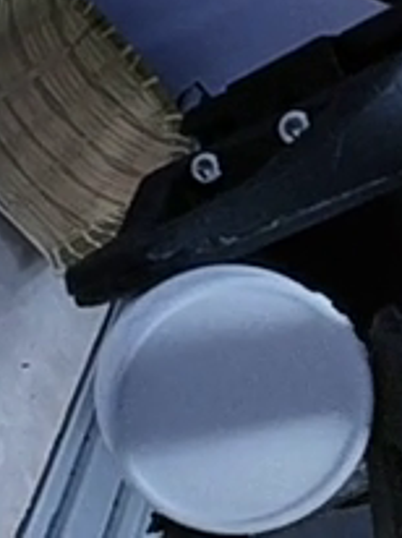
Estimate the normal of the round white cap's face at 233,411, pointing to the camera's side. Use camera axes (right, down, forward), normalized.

[-0.03, 0.02, -1.00]

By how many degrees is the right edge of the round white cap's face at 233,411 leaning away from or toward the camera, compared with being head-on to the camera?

0°

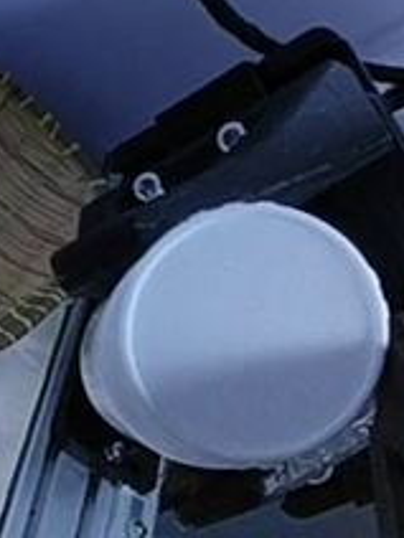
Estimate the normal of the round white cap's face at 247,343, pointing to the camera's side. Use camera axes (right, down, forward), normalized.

[0.03, -0.19, -0.98]

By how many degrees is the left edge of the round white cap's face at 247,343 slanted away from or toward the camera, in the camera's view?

5° toward

